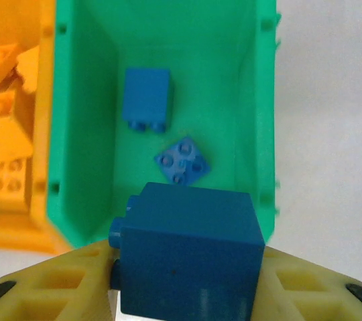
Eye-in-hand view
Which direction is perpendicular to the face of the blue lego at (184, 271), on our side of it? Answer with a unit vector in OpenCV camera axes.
(-0.09, 0.30, -0.95)
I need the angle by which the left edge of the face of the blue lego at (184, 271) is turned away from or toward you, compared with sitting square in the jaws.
away by 5°
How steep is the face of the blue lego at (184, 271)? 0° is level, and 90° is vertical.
18°
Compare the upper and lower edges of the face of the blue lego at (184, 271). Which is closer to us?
upper
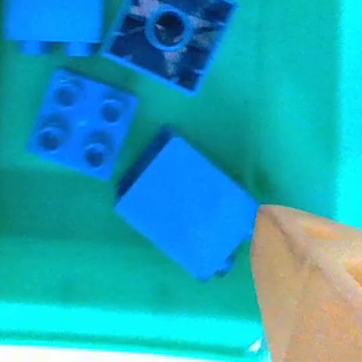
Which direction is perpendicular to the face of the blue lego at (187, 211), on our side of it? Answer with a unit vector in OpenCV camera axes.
(0.13, 0.21, -0.97)
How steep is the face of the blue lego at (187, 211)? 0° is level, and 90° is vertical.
2°
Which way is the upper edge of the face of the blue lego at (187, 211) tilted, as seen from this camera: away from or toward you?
toward
